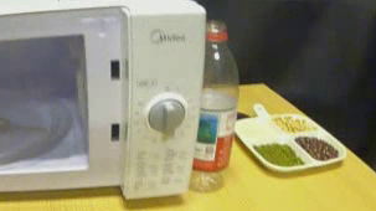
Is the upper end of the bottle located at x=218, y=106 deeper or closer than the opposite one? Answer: closer
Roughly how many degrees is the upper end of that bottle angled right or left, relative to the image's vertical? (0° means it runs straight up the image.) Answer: right by 5 degrees
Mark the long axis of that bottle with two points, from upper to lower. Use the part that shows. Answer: x=221, y=20 and x=206, y=192
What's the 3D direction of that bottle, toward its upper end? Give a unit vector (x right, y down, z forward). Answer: (0.06, -0.96, -0.28)
